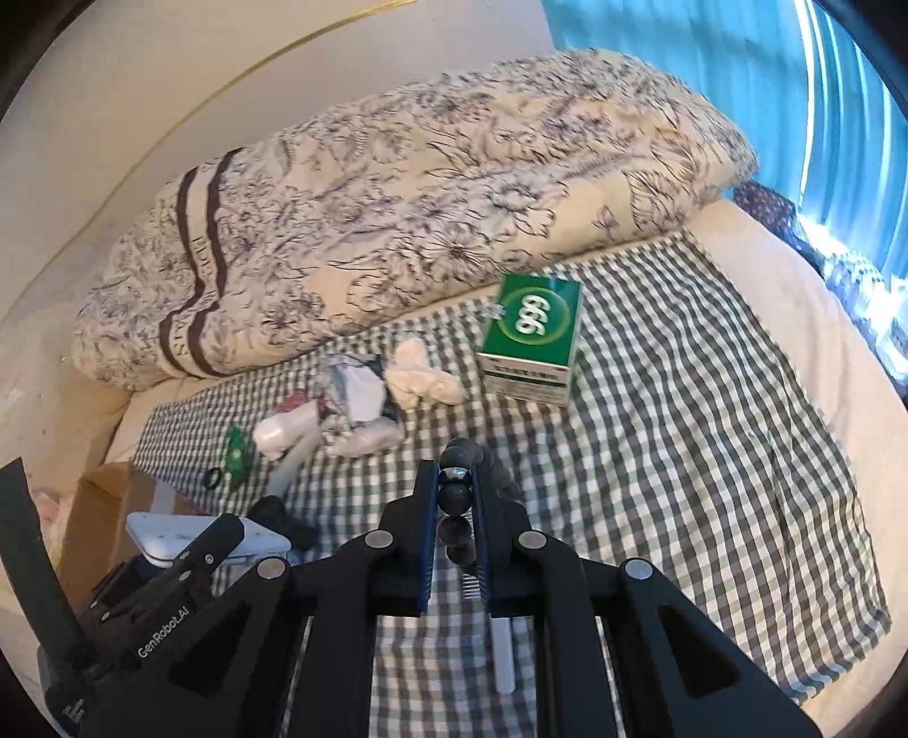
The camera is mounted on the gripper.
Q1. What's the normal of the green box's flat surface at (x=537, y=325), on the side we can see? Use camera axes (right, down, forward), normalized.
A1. [-0.26, -0.48, -0.84]

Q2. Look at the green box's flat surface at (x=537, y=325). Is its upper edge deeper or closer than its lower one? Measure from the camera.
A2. deeper

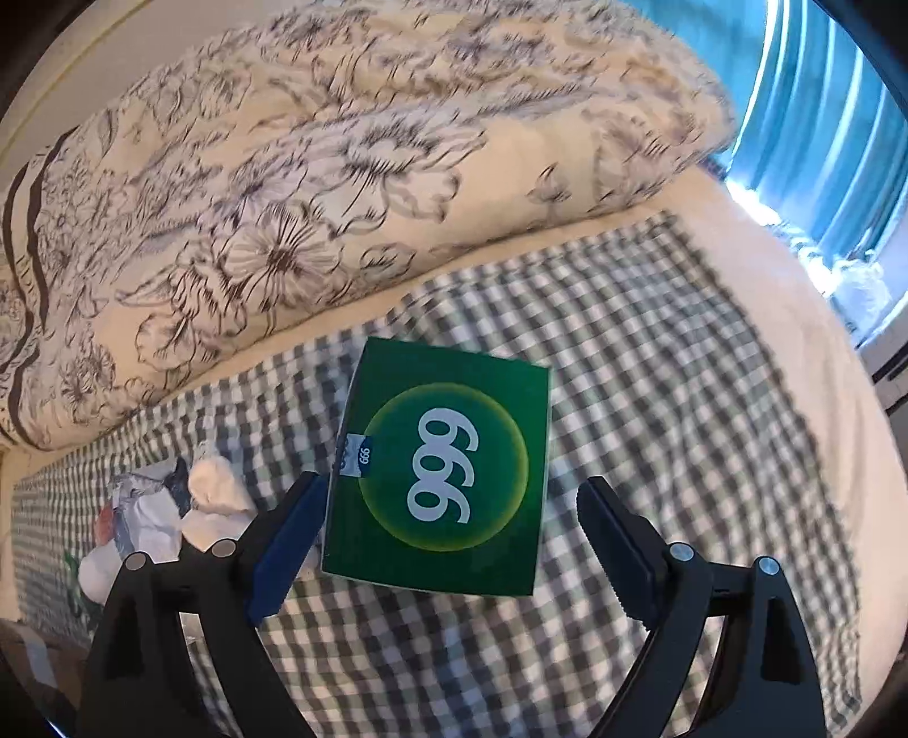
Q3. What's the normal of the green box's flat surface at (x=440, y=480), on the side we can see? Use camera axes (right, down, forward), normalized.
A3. [0.05, -0.39, -0.92]

